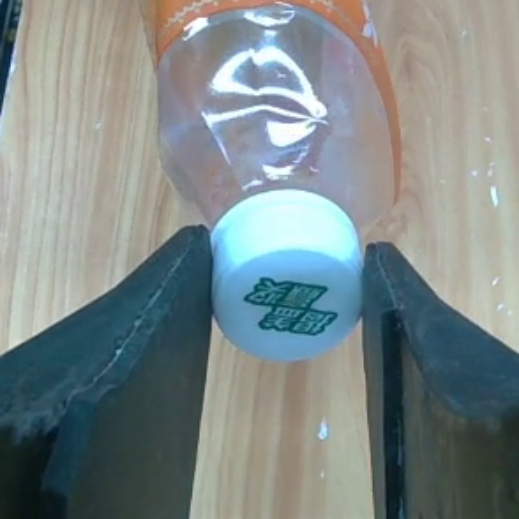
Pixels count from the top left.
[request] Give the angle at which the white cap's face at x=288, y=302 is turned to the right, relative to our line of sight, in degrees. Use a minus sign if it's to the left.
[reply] 6
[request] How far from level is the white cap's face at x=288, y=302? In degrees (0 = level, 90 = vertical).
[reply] 47°.
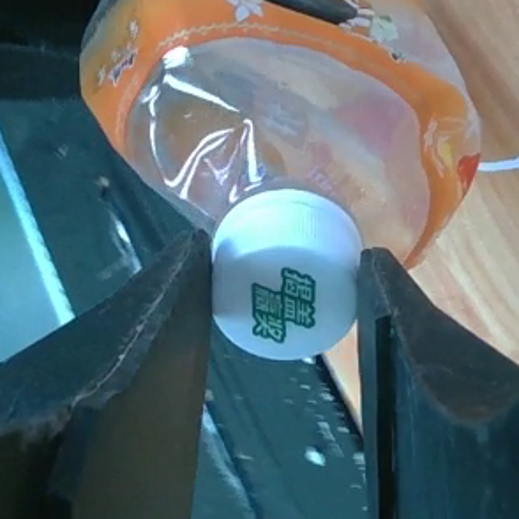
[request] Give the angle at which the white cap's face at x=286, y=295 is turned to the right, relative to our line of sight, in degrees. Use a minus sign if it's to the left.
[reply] -3
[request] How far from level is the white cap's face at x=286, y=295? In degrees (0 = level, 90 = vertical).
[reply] 37°.
